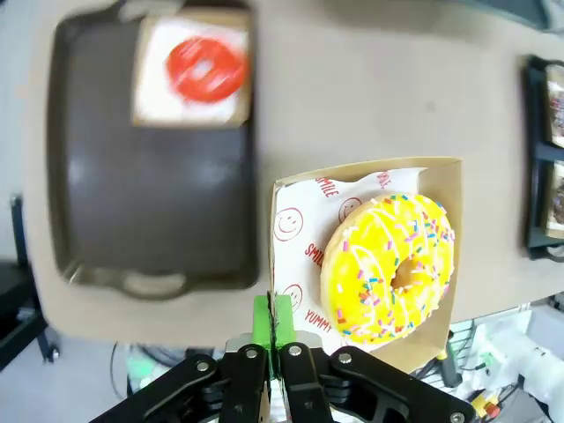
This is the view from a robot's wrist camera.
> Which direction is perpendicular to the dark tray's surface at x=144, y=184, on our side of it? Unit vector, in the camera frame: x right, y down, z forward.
x=0.13, y=0.14, z=-0.98
